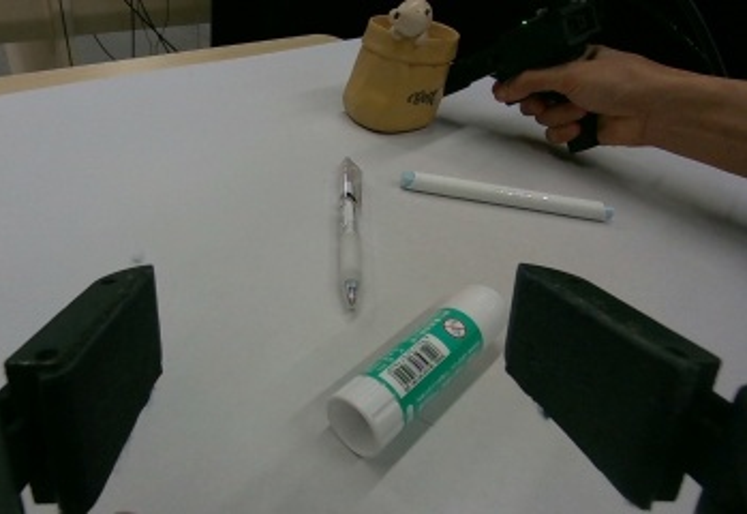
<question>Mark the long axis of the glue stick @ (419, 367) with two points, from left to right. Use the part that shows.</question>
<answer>(342, 440) and (496, 293)</answer>
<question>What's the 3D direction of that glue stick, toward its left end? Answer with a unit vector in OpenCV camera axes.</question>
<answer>x=-0.61, y=0.40, z=-0.68</answer>
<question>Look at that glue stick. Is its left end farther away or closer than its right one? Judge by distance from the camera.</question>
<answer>Closer</answer>
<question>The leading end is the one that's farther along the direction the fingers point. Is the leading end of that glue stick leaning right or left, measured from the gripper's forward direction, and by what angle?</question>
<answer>47° right</answer>
